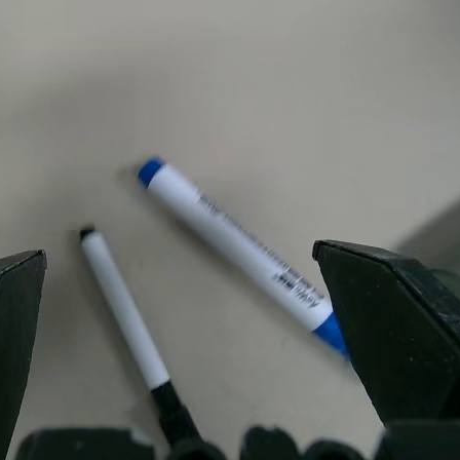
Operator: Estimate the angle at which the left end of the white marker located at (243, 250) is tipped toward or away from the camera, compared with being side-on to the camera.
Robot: 4° away
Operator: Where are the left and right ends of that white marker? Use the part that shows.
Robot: (144, 164) and (356, 349)
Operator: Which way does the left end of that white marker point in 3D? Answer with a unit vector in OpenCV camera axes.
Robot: x=-0.74, y=-0.66, z=0.13
